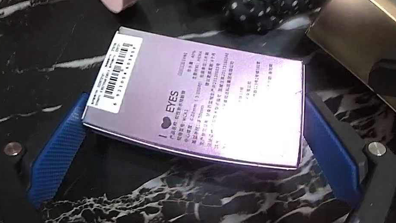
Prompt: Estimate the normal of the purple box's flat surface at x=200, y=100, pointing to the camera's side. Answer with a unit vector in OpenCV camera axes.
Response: [0.04, -0.28, -0.96]

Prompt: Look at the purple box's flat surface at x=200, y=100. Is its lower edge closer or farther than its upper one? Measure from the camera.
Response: Closer

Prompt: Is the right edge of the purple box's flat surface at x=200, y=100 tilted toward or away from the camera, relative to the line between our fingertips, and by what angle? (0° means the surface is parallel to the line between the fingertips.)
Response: 0°

